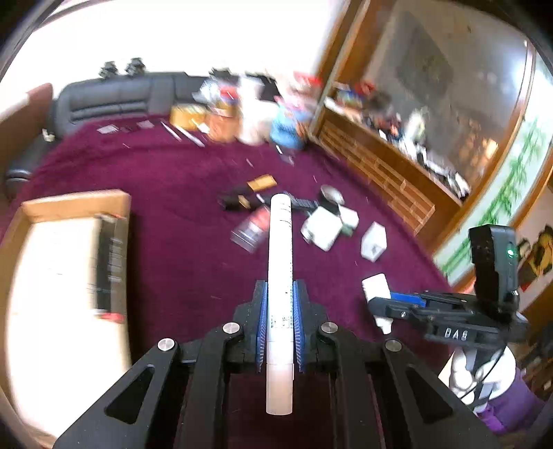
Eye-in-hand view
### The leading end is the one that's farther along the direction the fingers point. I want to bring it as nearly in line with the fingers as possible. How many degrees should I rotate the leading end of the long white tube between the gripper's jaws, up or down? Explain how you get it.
Ends: upper column 280, row 193; lower column 280, row 414
Axis, lower to upper (right, down, forward): x=0.01, y=-0.74, z=0.67
Fingers: x=-0.01, y=-0.22, z=0.97
Result: turn it down by 35°

